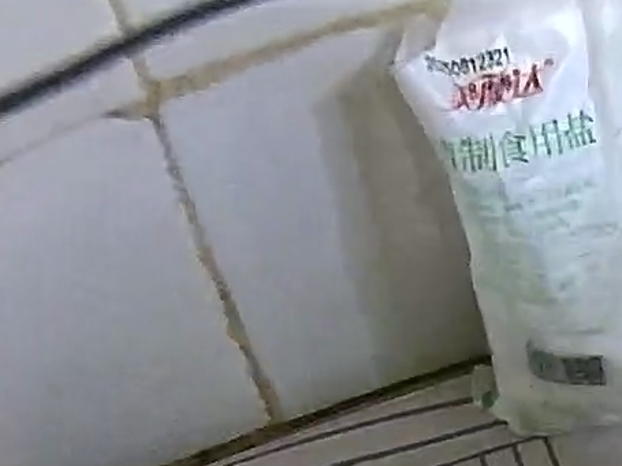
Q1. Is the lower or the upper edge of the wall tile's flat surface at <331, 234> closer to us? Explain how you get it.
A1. Normal (right, down, forward): [0.14, 0.64, -0.75]
Result: Upper

